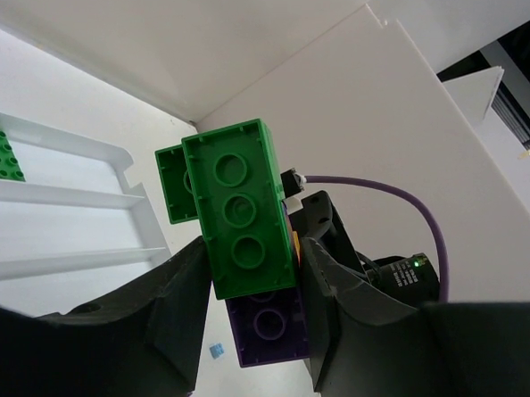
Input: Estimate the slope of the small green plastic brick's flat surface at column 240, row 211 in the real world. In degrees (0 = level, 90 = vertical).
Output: 79 deg
